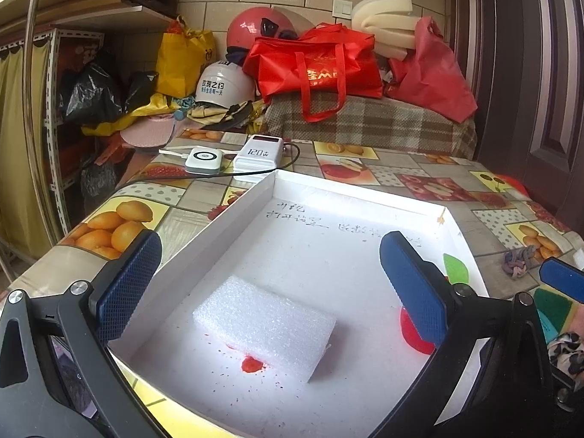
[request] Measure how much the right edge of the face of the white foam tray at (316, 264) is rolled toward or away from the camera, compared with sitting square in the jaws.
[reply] away from the camera by 5°
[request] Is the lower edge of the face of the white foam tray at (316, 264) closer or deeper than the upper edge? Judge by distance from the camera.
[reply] closer
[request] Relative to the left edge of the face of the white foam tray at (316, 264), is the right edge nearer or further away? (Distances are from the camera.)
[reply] further away
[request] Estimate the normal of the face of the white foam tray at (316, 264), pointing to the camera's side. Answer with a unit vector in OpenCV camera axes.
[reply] x=0.13, y=-0.84, z=-0.53
